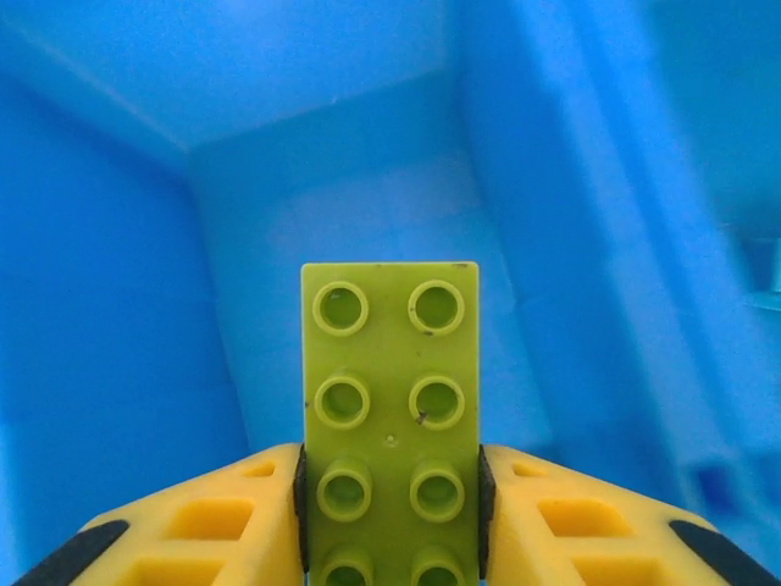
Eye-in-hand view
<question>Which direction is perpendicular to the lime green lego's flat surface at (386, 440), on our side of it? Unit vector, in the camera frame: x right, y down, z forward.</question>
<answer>(-0.04, 0.00, -1.00)</answer>
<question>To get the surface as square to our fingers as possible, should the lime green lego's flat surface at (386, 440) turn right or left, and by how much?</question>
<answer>Turn it right by 2 degrees.</answer>
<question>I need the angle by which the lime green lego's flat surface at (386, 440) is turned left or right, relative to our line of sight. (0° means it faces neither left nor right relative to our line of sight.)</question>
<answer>Left by 3 degrees.</answer>
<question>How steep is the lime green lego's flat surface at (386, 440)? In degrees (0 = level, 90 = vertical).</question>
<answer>7 degrees.</answer>
